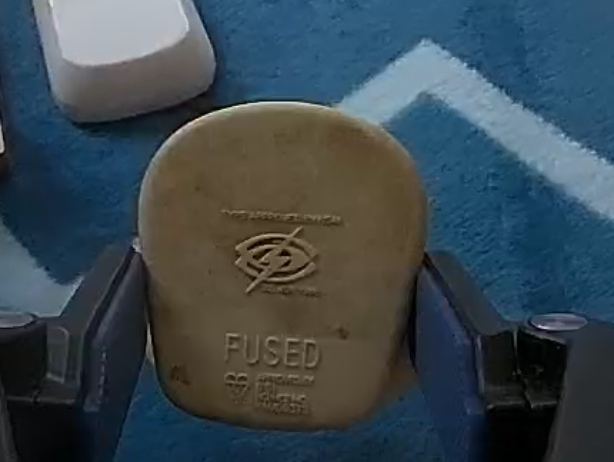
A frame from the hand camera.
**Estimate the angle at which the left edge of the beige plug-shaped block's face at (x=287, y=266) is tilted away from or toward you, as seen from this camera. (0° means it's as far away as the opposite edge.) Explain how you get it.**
Normal (right, down, forward): (-0.05, 0.04, -1.00)
Result: 4° away

